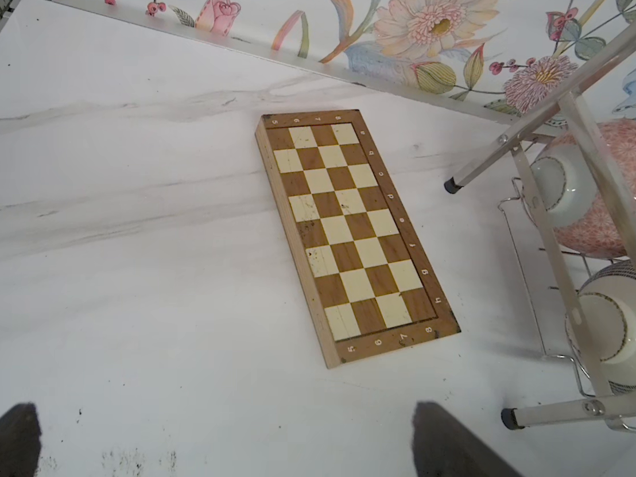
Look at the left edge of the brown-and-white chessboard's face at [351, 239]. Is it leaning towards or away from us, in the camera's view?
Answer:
towards us
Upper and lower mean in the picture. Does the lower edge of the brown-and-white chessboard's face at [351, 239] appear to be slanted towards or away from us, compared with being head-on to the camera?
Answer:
towards us
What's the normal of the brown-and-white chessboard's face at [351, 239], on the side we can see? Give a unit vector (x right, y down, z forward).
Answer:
x=0.37, y=-0.42, z=-0.83
